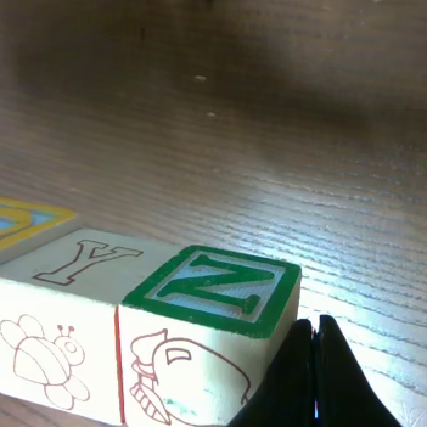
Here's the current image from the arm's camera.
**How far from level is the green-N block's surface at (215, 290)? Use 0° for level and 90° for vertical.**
78°

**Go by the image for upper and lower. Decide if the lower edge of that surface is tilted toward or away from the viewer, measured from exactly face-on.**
Toward

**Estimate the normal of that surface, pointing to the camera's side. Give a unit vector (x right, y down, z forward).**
(0.00, -0.93, -0.37)

